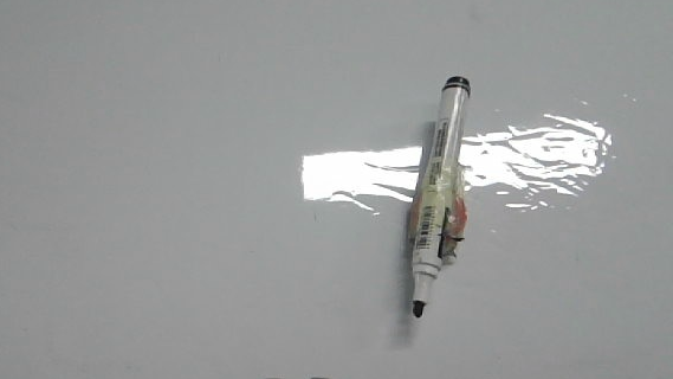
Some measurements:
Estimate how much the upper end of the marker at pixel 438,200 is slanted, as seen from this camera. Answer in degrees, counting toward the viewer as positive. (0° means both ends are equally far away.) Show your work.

Ends: upper 457,76; lower 420,317
Axis, lower to upper (right, down, forward): (0.18, -0.90, 0.39)
Result: -24

